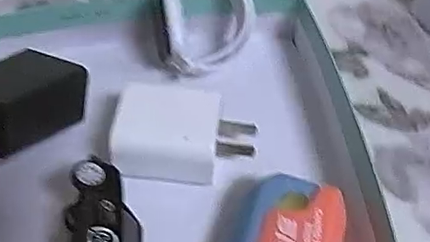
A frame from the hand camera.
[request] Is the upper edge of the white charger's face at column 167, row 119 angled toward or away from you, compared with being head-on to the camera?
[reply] Away.
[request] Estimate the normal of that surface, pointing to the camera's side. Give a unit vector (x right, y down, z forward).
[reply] x=0.06, y=-0.66, z=-0.75
